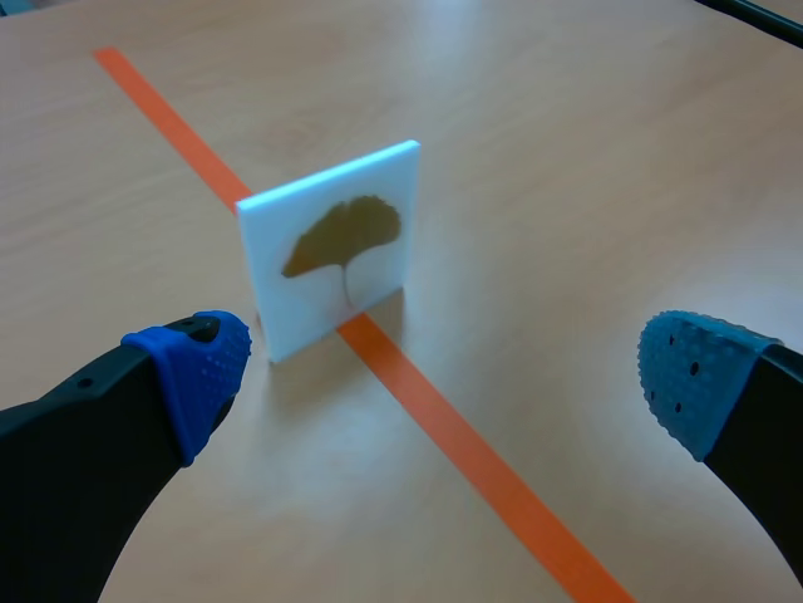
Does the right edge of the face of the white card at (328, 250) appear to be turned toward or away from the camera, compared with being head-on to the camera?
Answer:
away from the camera
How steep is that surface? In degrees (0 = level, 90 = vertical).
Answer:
84°
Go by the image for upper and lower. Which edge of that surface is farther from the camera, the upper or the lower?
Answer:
the lower edge
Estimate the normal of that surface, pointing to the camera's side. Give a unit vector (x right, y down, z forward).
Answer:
[0.60, 0.63, -0.49]
